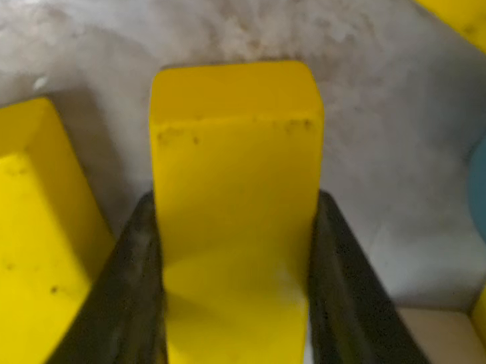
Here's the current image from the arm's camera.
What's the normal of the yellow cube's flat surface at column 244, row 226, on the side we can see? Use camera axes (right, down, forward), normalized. [0.08, 0.71, -0.70]
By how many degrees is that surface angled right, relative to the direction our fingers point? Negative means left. 5
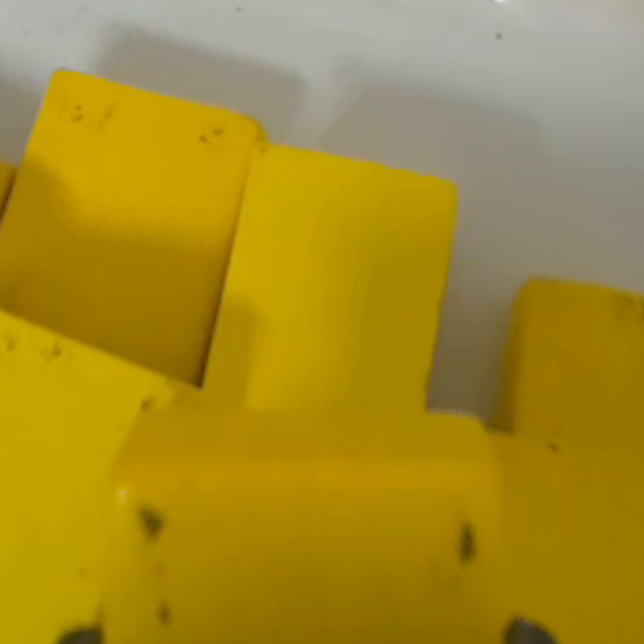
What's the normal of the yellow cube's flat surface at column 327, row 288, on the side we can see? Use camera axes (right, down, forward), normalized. [-0.07, -0.17, -0.98]
